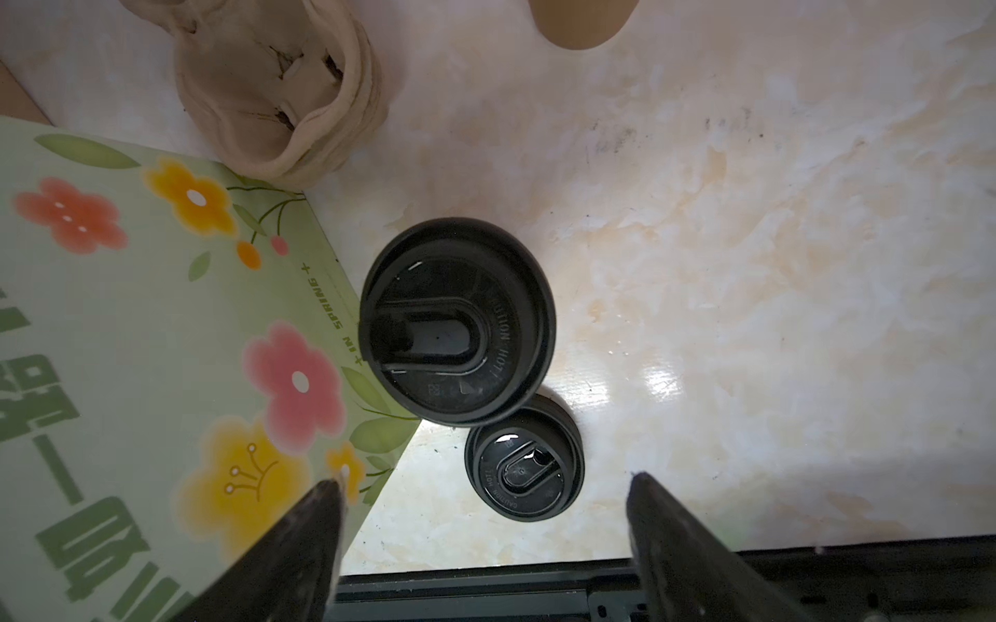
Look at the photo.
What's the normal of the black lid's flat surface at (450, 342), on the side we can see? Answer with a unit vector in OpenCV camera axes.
[-0.08, 0.20, -0.98]
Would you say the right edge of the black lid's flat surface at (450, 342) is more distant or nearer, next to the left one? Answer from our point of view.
Nearer
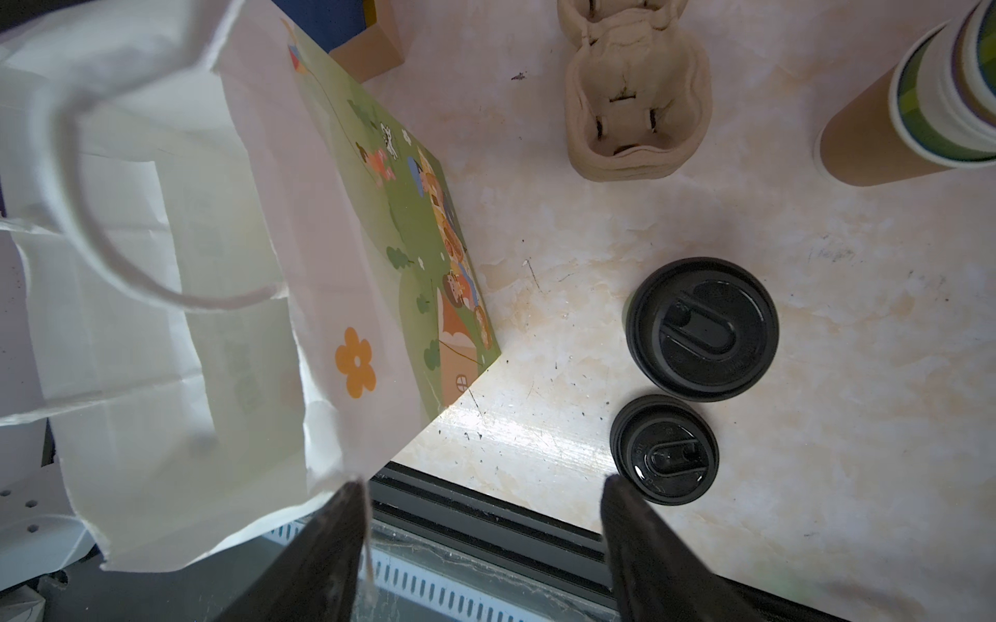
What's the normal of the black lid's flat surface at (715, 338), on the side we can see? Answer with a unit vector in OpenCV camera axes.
[-0.16, 0.07, -0.98]
